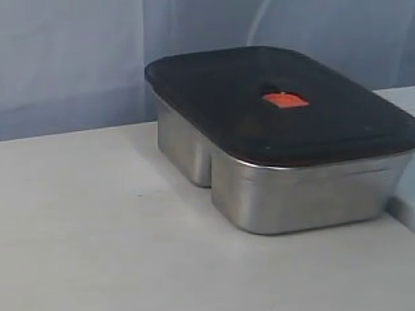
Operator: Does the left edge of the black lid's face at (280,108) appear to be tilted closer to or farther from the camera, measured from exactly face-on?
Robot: Closer to the camera.
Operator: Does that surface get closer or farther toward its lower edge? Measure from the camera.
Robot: Closer.
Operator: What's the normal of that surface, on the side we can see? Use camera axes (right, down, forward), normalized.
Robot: x=0.08, y=-0.90, z=-0.42
